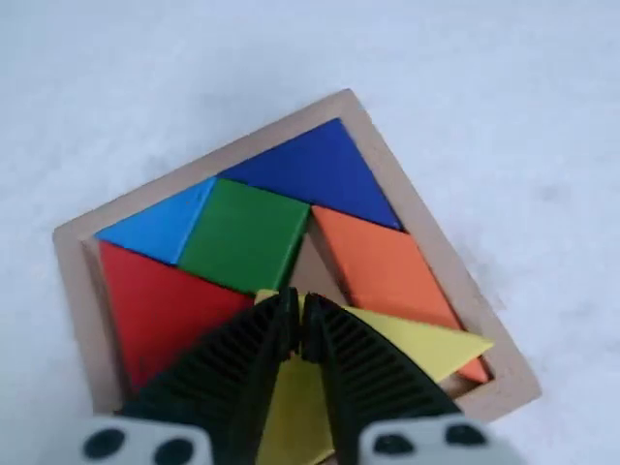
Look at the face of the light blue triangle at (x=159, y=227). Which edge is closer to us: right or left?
the right edge

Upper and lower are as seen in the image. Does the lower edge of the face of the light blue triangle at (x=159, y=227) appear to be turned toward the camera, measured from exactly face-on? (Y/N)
Y

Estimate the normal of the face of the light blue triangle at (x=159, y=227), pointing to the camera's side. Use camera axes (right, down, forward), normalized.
(-0.15, -0.34, -0.93)

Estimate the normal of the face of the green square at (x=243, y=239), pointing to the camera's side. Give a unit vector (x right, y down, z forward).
(-0.18, -0.34, -0.92)

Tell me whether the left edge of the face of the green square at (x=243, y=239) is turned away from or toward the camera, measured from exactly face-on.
away from the camera

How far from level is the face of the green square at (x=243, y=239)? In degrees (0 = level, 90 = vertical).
6 degrees

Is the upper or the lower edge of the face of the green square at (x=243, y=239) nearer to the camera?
the lower edge

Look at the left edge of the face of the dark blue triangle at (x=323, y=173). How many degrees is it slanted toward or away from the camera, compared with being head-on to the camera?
away from the camera by 7 degrees

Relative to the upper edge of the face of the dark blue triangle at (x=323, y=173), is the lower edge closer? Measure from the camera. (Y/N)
Y

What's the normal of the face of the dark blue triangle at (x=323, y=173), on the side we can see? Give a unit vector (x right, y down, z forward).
(-0.14, -0.36, -0.92)

